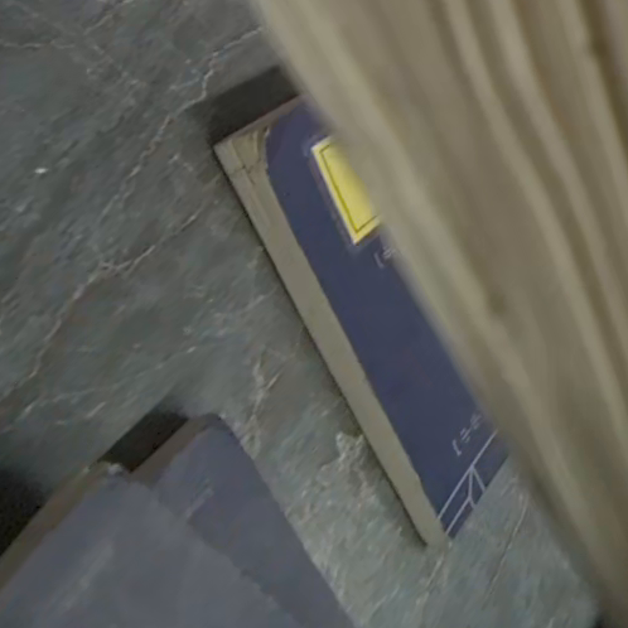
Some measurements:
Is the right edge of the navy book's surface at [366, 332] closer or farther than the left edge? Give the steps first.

Normal (right, down, forward): (0.58, -0.07, -0.81)
Result: farther

